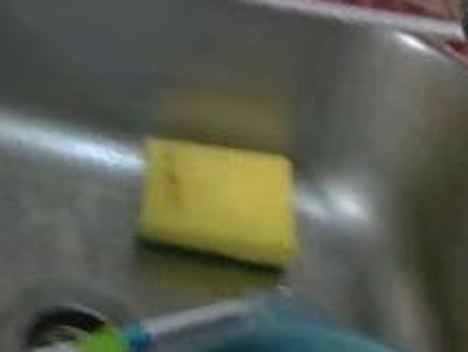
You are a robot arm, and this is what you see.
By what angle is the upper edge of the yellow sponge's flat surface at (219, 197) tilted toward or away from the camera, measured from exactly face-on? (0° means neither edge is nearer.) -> away by 34°
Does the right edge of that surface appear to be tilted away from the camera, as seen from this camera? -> yes
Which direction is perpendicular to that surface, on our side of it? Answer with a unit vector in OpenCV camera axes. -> (0.24, -0.56, -0.79)
